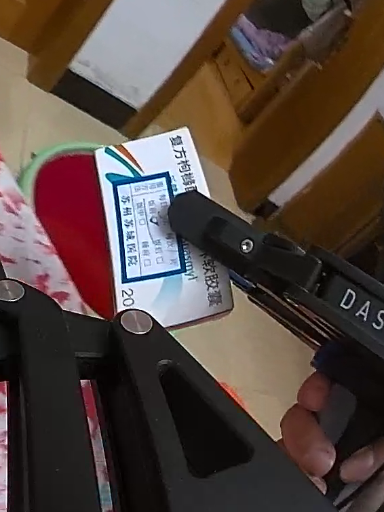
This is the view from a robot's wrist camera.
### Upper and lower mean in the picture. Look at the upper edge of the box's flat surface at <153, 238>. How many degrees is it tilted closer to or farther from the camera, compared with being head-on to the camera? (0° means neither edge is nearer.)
17 deg farther

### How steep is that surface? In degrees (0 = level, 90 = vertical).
51 deg

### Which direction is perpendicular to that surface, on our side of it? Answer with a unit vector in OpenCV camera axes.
[0.10, -0.25, -0.96]

